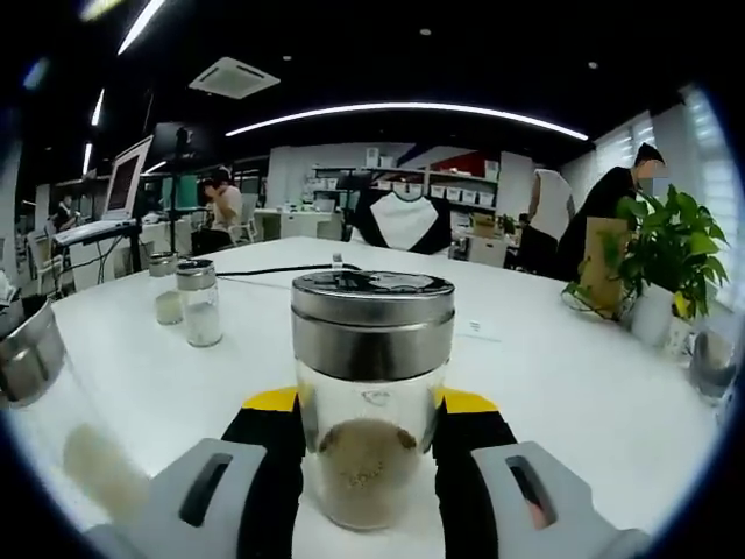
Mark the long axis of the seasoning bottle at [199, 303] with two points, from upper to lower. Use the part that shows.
[196, 260] and [206, 346]

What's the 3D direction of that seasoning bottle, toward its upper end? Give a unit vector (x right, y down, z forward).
(0.09, -0.97, -0.22)

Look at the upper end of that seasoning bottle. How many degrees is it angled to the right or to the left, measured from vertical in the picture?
left by 7°

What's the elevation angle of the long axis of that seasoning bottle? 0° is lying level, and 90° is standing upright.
87°

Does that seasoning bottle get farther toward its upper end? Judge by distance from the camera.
no

